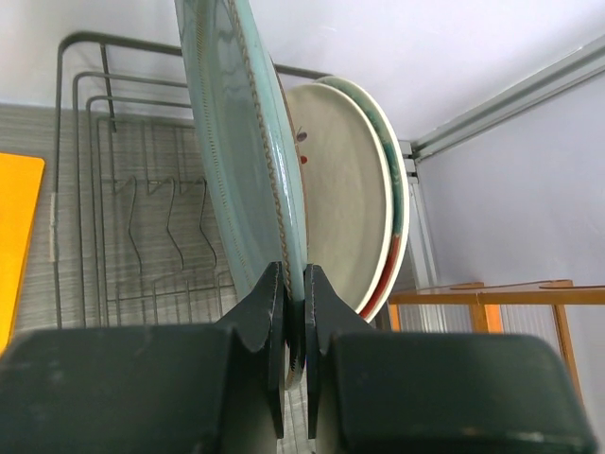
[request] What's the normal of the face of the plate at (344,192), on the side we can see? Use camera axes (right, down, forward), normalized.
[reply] [-0.81, 0.02, -0.58]
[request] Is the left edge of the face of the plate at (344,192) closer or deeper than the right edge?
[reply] deeper
